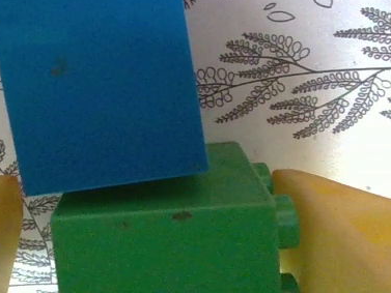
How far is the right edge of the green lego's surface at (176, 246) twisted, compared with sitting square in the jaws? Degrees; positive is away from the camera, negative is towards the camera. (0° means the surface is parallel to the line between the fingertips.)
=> -2
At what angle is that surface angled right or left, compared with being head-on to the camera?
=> right by 3°
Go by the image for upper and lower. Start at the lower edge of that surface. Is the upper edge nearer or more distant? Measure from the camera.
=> nearer
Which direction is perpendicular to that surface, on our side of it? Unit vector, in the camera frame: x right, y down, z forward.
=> [0.09, 0.28, -0.96]
